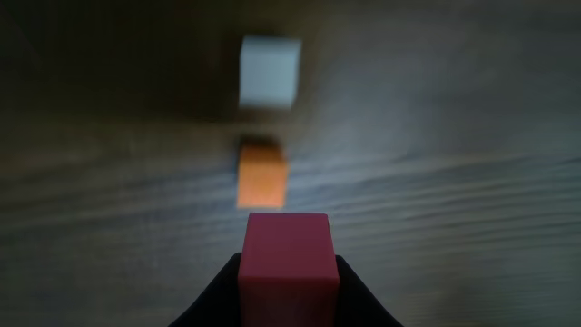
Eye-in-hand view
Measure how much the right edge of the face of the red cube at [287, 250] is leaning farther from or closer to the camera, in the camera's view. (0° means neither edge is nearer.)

3 degrees farther from the camera

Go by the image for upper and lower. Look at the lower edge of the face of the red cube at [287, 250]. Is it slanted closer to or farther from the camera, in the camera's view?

closer to the camera

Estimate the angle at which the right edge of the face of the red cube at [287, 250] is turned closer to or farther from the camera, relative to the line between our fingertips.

3 degrees farther from the camera

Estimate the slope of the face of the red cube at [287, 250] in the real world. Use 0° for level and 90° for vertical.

79 degrees

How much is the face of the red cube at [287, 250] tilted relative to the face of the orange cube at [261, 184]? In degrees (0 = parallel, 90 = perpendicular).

71 degrees

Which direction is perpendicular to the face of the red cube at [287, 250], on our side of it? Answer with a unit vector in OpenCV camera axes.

(0.04, -0.85, -0.53)

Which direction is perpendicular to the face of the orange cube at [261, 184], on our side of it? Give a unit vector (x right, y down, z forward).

(0.11, 0.23, -0.97)

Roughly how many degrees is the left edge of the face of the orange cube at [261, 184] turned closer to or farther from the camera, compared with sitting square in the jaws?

9 degrees closer to the camera

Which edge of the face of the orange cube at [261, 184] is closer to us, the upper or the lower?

the upper edge

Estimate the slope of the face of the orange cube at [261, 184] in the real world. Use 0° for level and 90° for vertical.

7 degrees

